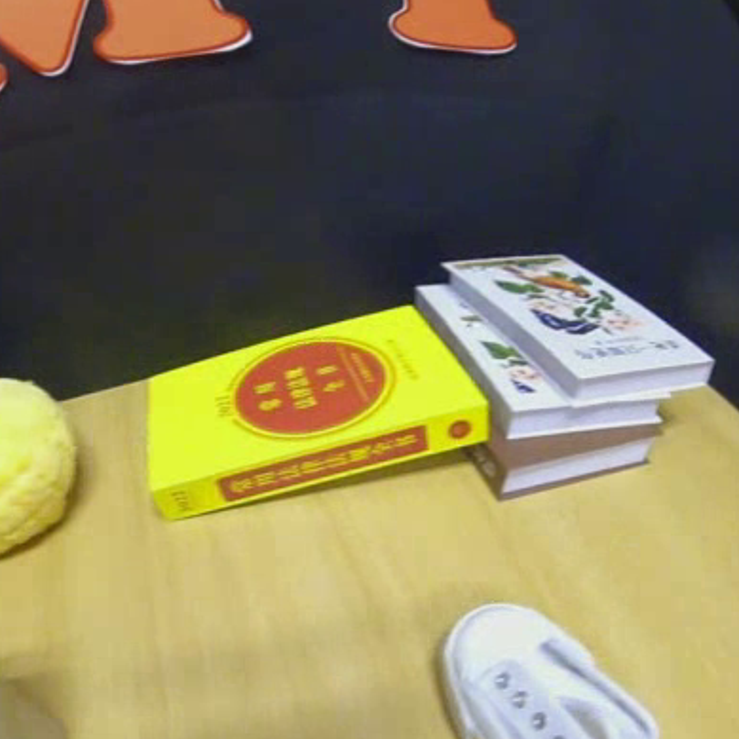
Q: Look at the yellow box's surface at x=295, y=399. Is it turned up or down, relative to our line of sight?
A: up
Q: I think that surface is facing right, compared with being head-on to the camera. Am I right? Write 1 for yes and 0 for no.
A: 0
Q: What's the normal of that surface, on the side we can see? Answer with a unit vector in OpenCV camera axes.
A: [-0.16, -0.80, -0.58]
